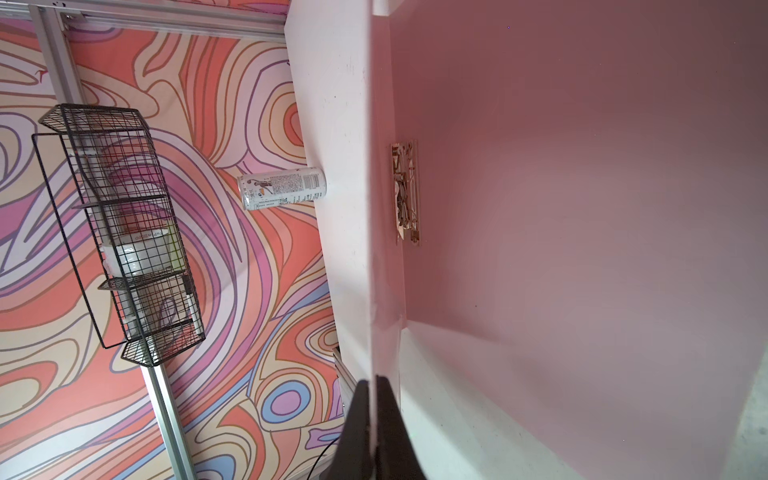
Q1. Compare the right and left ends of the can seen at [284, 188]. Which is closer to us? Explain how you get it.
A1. Ends: left [240, 193]; right [326, 182]
Axis, right to left (right, down, forward): (-0.86, 0.20, -0.47)
Result: The left end.

